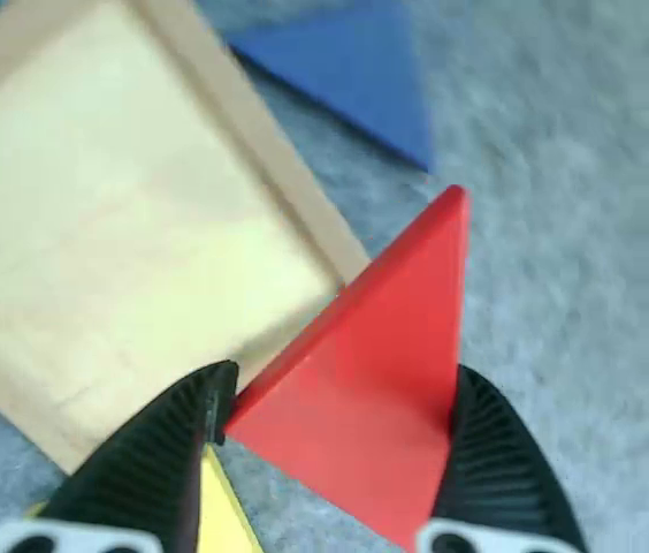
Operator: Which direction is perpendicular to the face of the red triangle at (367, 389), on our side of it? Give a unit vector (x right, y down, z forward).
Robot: x=0.03, y=0.44, z=-0.90
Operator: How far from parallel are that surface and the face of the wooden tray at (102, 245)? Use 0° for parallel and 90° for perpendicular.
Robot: 10 deg
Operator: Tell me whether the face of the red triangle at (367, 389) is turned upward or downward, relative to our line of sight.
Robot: down
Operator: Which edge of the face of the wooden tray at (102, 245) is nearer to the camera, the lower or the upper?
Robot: upper
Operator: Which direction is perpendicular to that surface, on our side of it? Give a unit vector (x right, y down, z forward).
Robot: x=0.12, y=0.29, z=-0.95
